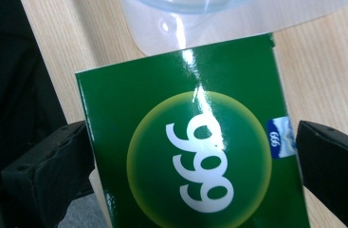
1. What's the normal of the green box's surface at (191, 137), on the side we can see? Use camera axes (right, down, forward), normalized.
x=-0.04, y=0.01, z=-1.00
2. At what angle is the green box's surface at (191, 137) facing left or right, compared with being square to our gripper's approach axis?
3 deg left
